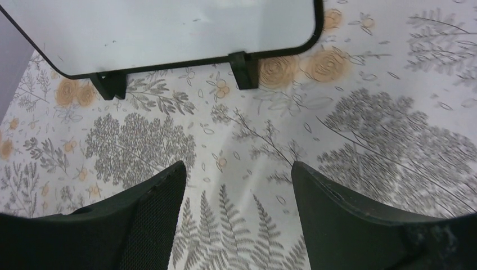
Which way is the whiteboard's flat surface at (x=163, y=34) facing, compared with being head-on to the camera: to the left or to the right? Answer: Left
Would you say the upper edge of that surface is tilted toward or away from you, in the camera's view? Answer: Toward
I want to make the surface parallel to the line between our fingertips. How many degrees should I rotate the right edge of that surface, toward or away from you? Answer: Turn it away from me by 19 deg
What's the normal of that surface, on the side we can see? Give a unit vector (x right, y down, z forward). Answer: (-0.34, 0.70, -0.63)
